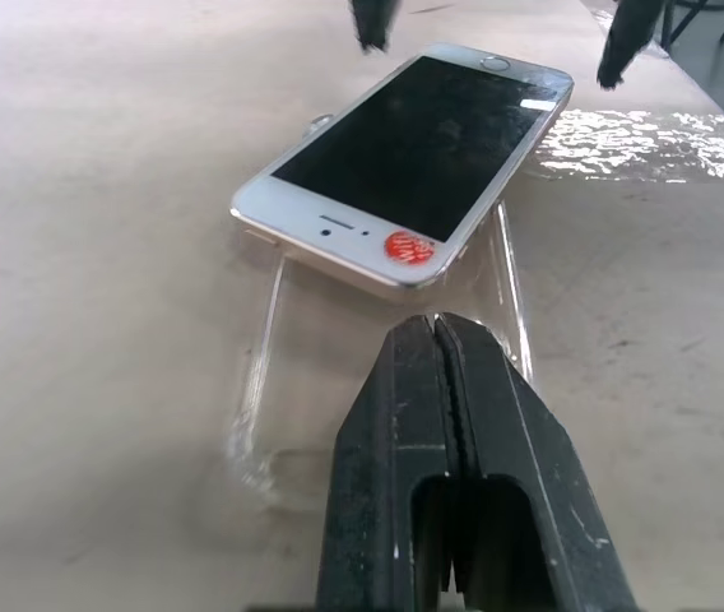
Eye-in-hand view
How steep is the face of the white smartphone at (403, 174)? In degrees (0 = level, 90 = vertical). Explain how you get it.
Normal (right, down, forward): [0.02, -0.65, -0.76]
Up: [0.01, -0.65, -0.76]
Result: 1°.
